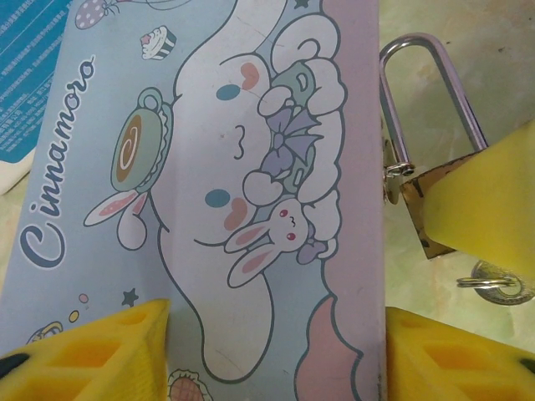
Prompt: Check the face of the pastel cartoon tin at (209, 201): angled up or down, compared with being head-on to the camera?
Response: Up

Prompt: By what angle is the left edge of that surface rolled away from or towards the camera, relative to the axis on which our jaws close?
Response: 21 degrees away from the camera

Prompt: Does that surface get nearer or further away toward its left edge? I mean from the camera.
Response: Further away

